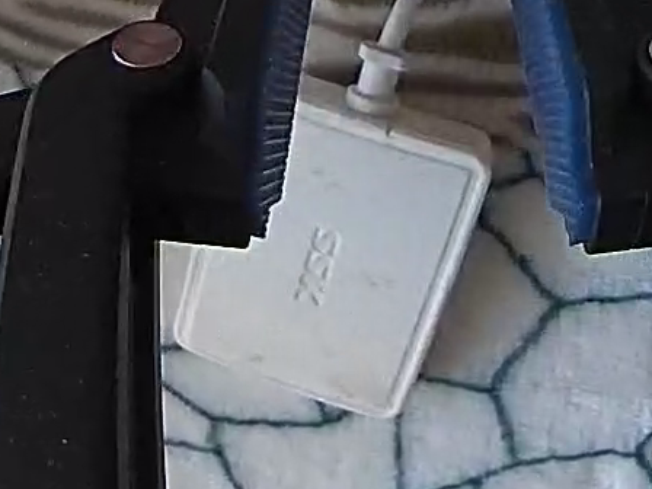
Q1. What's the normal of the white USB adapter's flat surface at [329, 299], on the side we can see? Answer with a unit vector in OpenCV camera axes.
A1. [-0.29, 0.29, -0.91]

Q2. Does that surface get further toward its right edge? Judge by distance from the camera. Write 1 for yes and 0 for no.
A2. 0

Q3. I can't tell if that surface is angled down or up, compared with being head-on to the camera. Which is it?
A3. down

